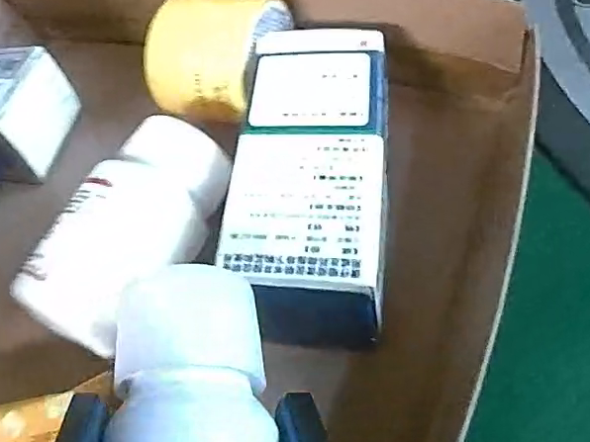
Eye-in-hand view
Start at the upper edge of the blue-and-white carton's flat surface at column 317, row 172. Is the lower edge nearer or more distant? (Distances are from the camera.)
nearer
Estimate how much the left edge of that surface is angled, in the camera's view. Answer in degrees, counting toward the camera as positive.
-5
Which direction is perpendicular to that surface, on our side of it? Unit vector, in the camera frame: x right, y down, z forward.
x=-0.11, y=-0.46, z=-0.88
